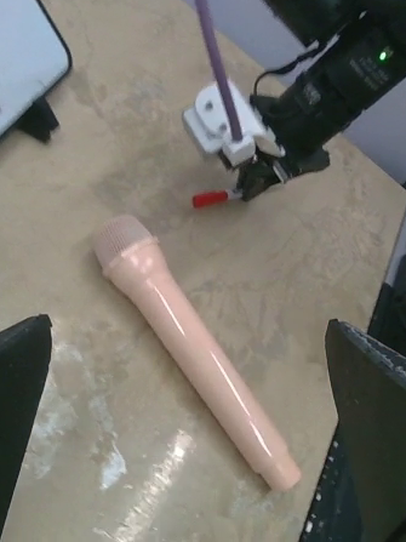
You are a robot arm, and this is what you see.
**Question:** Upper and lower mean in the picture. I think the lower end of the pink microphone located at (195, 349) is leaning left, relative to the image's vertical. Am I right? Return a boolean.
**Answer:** false

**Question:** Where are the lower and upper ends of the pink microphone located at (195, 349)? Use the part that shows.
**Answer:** (291, 486) and (107, 222)

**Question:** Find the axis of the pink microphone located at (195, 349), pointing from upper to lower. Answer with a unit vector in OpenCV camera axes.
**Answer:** x=0.58, y=0.81, z=-0.07

